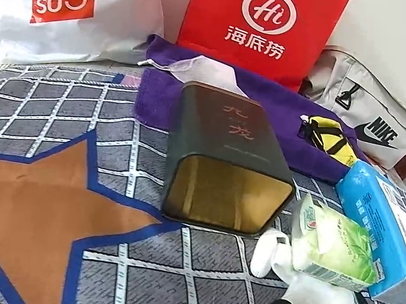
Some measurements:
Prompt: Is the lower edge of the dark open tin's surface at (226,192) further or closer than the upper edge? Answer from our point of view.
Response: further

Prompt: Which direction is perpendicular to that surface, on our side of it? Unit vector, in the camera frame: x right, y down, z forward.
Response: (0.03, 0.60, -0.80)

